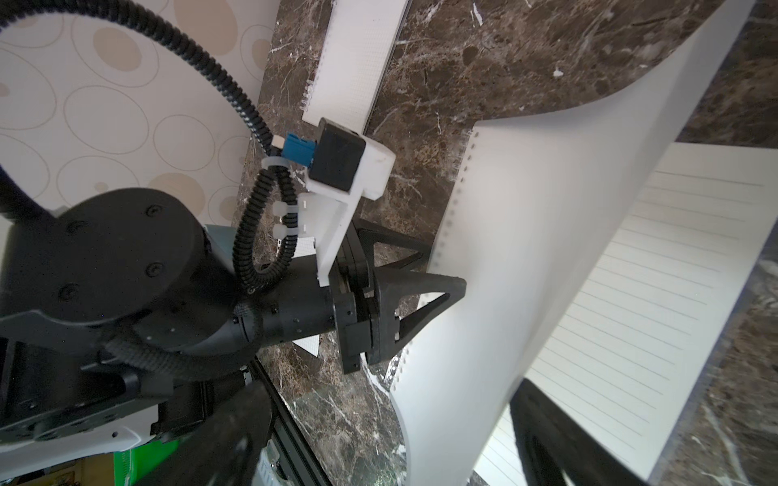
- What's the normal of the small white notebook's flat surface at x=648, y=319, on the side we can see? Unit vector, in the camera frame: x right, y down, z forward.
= [-0.65, -0.08, -0.76]
